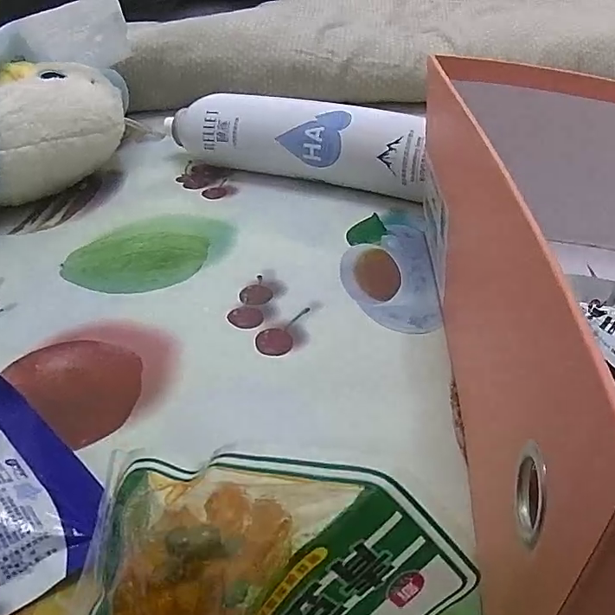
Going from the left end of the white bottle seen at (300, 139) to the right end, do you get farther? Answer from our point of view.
No

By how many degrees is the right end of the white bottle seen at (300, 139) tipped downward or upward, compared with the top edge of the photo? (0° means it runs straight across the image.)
8 deg down

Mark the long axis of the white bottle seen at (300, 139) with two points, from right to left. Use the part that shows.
(428, 162) and (170, 127)

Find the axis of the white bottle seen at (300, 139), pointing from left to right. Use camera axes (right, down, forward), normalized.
(0.90, 0.24, -0.36)

